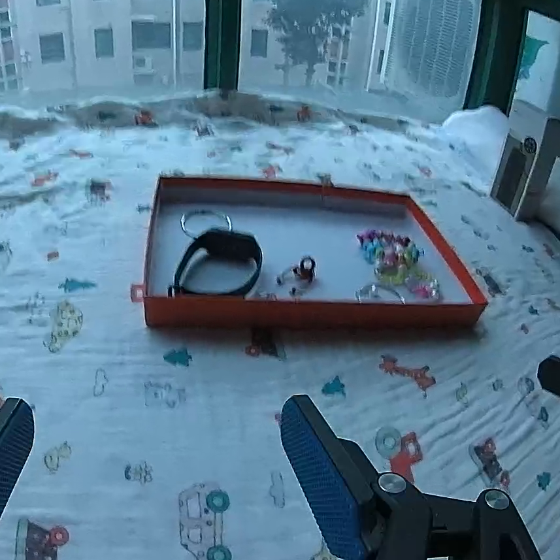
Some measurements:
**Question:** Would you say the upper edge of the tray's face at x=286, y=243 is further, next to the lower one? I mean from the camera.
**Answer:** yes

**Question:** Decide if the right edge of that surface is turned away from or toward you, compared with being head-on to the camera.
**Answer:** away from me

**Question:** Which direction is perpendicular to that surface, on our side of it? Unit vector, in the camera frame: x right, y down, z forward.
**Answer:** (0.17, -0.75, -0.64)

